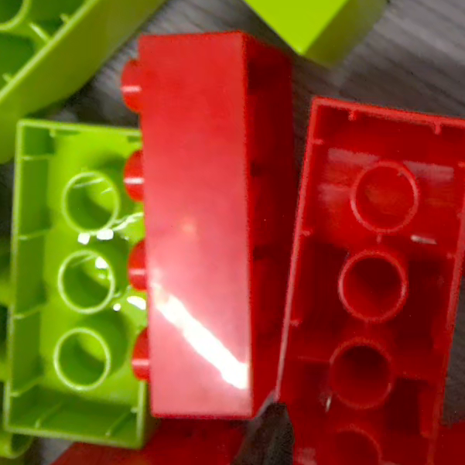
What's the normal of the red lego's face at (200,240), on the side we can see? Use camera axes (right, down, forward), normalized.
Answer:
(-0.36, 0.22, -0.91)
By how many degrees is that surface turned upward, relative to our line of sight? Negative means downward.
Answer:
-15
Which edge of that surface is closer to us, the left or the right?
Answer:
Right.
